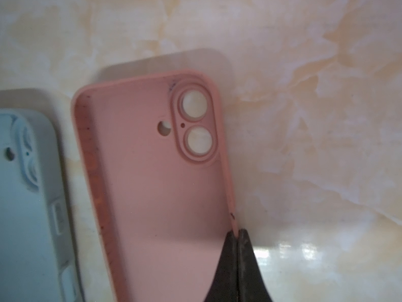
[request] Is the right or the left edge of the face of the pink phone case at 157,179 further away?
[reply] the left edge
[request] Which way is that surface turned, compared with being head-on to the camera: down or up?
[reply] down
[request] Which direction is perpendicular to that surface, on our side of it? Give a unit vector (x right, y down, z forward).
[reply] (-0.27, 0.18, -0.95)
